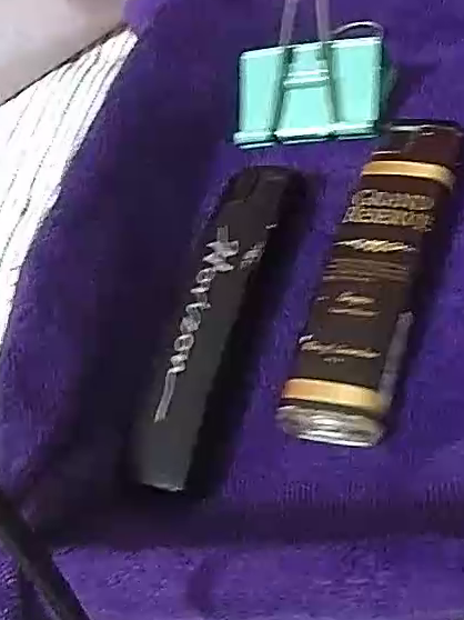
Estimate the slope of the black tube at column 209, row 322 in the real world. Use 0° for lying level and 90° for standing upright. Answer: 0 deg
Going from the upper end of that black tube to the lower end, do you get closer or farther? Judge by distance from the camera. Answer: closer
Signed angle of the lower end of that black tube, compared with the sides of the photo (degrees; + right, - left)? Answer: -18
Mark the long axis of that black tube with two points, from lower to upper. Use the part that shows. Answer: column 165, row 491 and column 273, row 161
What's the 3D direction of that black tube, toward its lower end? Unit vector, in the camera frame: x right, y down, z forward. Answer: x=-0.30, y=0.88, z=-0.37
